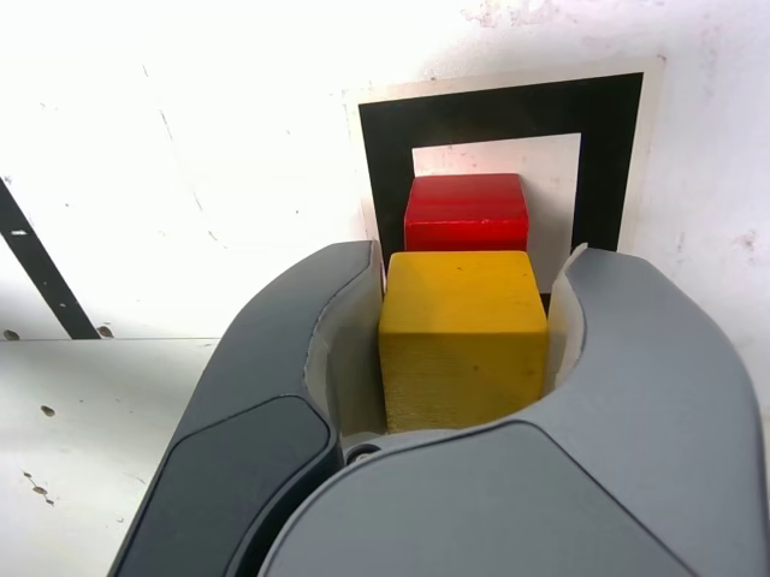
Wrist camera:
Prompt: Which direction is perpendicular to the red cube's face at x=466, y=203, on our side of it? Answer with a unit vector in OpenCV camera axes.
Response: [-0.09, -0.81, -0.57]

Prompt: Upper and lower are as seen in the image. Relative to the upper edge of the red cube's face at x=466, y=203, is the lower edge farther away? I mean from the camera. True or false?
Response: False.

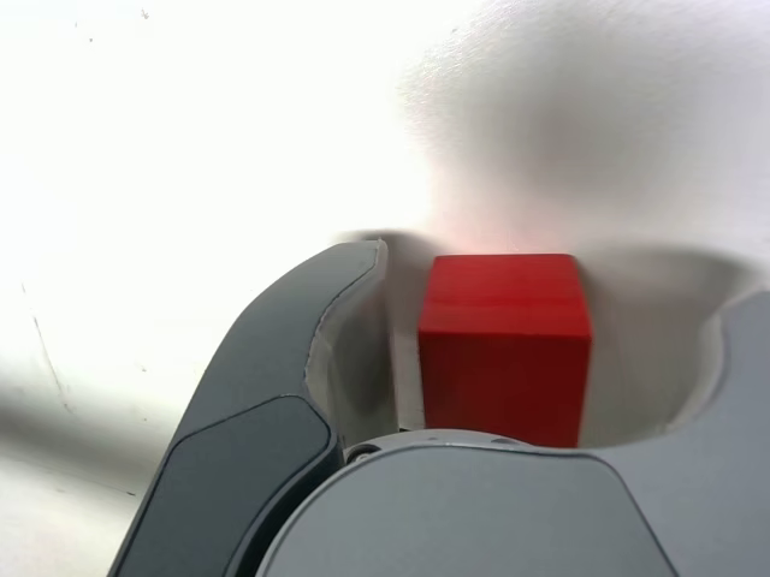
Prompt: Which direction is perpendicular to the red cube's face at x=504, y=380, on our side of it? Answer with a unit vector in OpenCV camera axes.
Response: [-0.21, 0.49, -0.85]

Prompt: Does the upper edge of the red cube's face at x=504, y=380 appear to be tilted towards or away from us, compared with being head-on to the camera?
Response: Towards us.

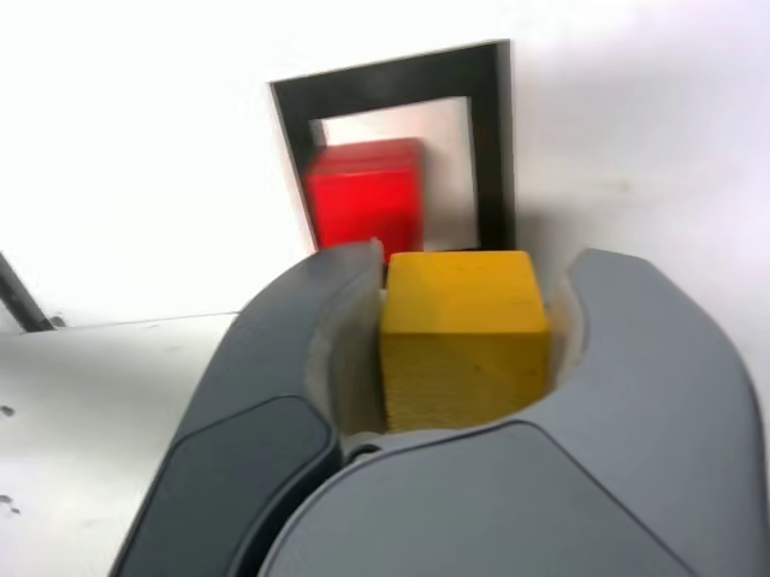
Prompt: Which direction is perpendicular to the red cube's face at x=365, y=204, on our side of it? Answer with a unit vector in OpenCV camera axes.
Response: [-0.04, 0.53, -0.85]

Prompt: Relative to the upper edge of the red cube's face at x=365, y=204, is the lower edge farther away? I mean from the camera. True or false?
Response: True.

